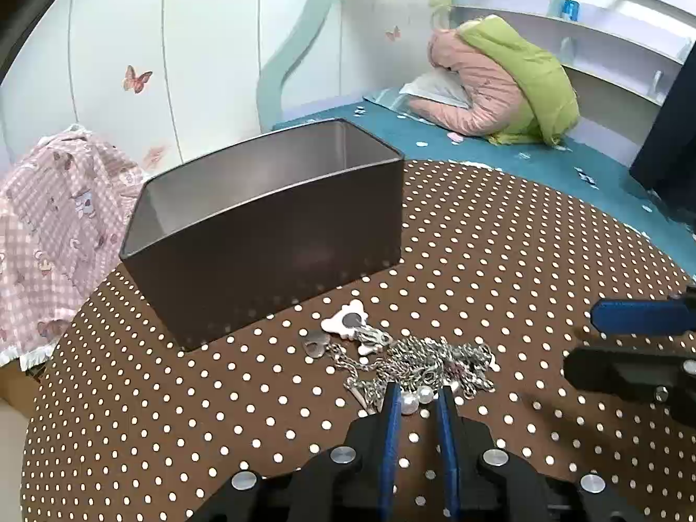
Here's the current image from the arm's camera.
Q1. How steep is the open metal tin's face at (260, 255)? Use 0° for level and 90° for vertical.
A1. 90°

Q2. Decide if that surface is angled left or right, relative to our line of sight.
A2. right

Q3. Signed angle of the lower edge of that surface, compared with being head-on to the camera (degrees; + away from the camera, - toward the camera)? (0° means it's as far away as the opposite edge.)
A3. 34

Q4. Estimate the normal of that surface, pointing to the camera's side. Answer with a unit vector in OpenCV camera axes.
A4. [0.40, 0.57, -0.72]

